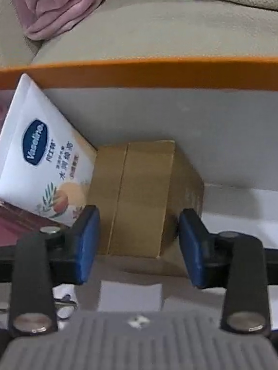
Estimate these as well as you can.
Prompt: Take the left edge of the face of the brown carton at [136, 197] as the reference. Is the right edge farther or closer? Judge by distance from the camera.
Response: Closer

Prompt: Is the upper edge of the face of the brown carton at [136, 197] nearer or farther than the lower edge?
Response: Farther

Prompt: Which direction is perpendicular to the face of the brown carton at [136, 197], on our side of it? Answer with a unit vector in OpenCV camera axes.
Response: x=-0.37, y=-0.35, z=-0.86

